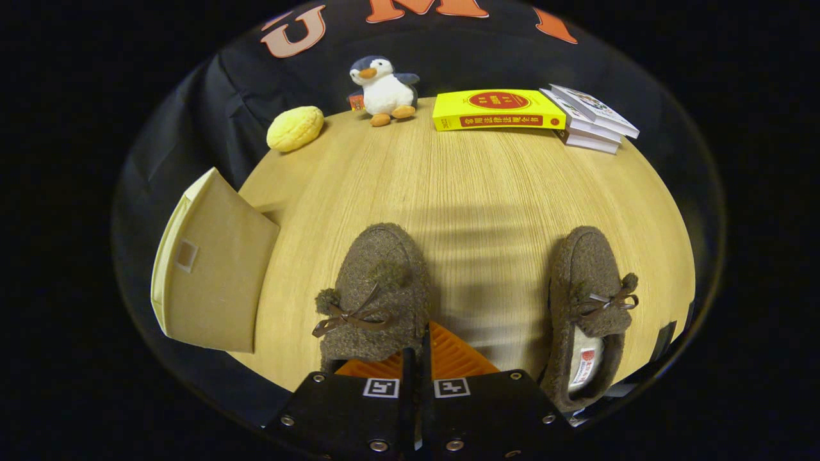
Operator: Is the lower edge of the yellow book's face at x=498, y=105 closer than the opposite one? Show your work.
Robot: Normal (right, down, forward): (-0.32, -0.47, -0.82)
Result: Yes.
